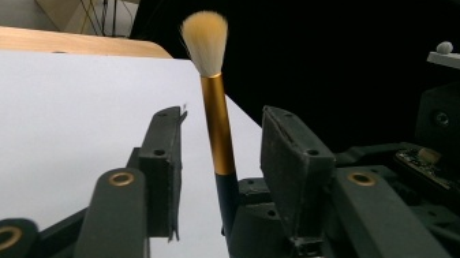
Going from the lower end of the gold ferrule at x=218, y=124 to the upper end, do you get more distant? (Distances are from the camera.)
Nope.

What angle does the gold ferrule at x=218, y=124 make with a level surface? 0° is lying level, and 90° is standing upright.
50 degrees.

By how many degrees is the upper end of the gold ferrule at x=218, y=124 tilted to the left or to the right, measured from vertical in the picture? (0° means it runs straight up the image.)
Left by 10 degrees.

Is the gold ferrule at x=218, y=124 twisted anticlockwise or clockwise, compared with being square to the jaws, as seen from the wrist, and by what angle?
Anticlockwise by 11 degrees.

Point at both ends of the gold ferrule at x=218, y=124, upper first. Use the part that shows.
x=210, y=75 and x=227, y=174

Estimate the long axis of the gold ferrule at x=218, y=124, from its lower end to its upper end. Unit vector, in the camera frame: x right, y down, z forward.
x=-0.15, y=-0.93, z=-0.34

